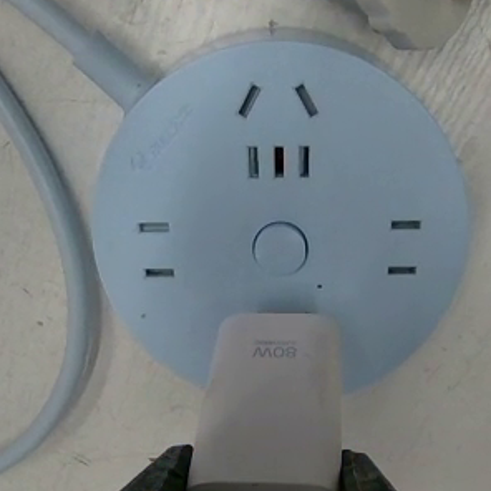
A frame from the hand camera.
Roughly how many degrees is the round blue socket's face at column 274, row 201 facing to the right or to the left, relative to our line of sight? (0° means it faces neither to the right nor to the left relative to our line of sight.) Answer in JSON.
{"direction": "left", "degrees": 1}

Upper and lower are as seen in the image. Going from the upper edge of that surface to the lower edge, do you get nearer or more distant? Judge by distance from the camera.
more distant

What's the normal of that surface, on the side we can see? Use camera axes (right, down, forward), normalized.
x=-0.06, y=0.33, z=-0.94

